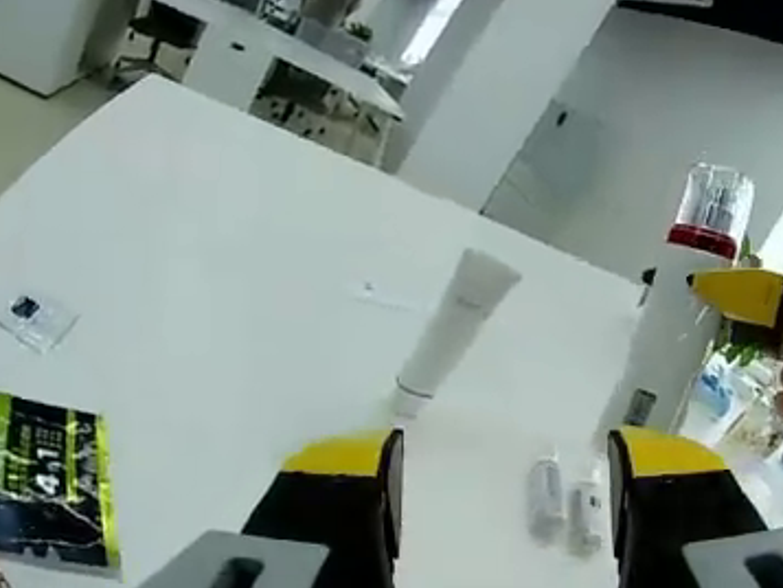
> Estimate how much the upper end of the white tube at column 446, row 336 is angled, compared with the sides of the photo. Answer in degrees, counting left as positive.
-32
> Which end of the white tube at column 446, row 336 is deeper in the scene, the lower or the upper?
Lower
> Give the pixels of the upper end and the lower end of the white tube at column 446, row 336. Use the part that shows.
column 495, row 258 and column 398, row 415
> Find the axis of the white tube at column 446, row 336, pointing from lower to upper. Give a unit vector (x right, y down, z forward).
[0.44, -0.80, -0.40]
